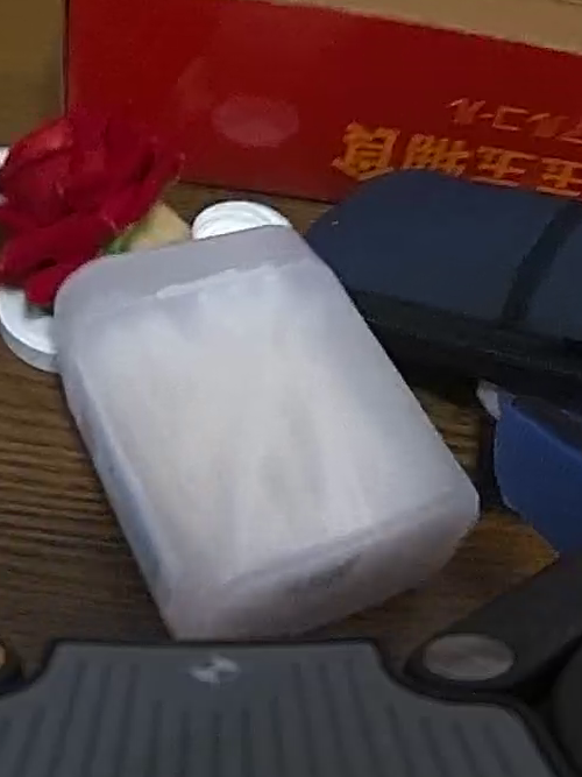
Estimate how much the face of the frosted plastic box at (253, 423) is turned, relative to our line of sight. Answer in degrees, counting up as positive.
29
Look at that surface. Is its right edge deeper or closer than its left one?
deeper
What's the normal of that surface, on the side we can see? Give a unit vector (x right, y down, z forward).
x=0.16, y=-0.52, z=-0.84
